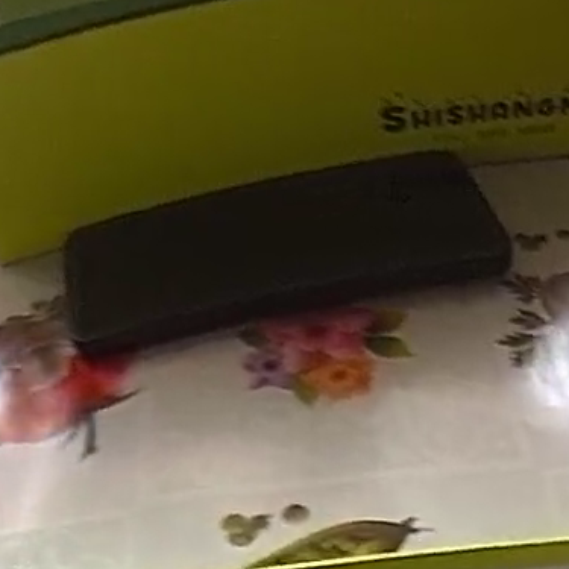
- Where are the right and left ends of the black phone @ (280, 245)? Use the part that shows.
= (502, 204) and (61, 304)
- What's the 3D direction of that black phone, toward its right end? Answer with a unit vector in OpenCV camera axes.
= x=0.97, y=-0.24, z=0.06
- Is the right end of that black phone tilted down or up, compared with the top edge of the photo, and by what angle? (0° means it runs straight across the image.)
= 13 degrees up.
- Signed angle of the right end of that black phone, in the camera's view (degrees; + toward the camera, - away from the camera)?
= -4
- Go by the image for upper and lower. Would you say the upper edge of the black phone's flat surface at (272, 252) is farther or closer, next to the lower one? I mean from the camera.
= Farther.
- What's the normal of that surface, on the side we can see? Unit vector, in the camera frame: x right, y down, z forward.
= x=-0.14, y=-0.74, z=-0.65
